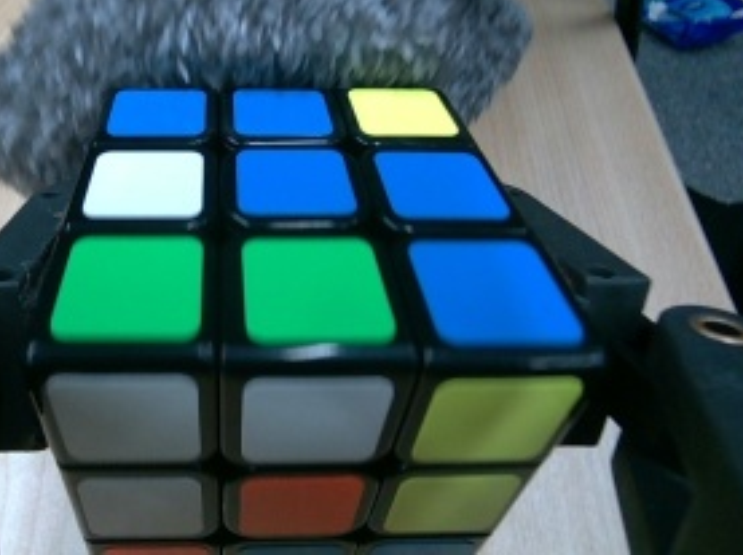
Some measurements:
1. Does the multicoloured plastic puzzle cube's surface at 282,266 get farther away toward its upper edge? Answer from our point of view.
Yes.
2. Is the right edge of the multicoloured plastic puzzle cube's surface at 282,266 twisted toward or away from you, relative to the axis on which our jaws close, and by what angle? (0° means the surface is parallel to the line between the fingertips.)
1° away from me.
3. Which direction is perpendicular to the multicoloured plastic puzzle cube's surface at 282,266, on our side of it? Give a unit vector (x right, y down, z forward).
[0.17, -0.68, -0.72]
